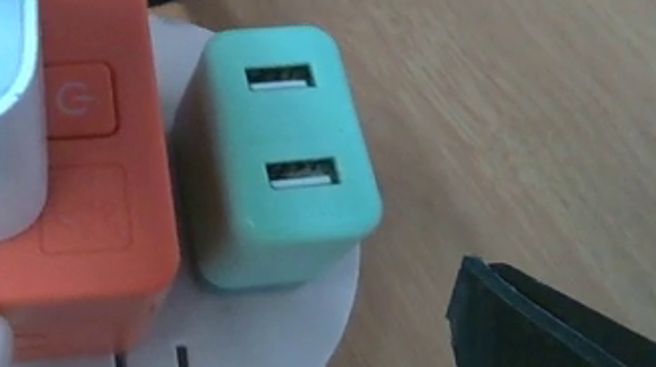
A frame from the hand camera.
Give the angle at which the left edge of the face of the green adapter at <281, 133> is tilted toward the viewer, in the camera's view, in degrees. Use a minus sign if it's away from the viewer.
13

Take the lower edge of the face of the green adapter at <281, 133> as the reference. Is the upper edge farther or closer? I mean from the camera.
farther

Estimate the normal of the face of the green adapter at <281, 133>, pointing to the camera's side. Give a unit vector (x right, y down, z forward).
(0.27, -0.30, -0.91)

